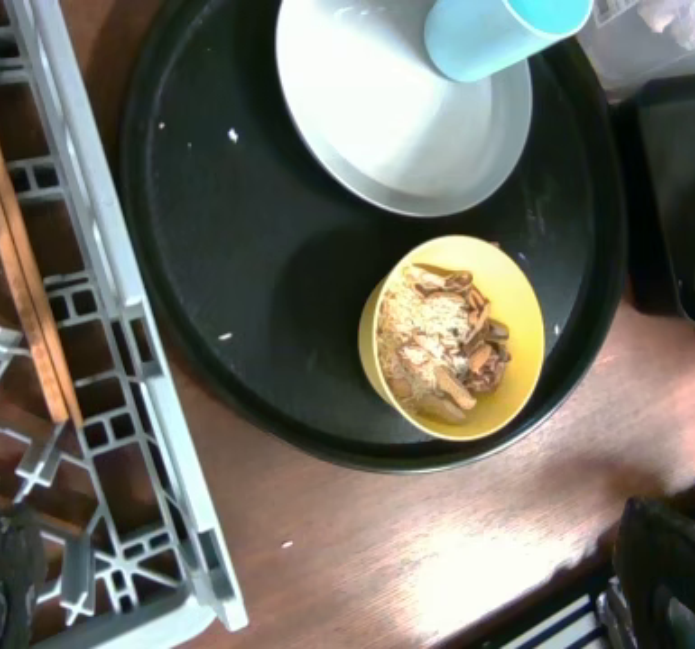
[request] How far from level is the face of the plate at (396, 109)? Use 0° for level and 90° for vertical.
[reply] 1°
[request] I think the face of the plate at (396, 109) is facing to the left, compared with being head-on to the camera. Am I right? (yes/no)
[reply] no
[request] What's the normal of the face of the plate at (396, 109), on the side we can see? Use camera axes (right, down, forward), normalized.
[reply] [0.40, -0.05, -0.91]
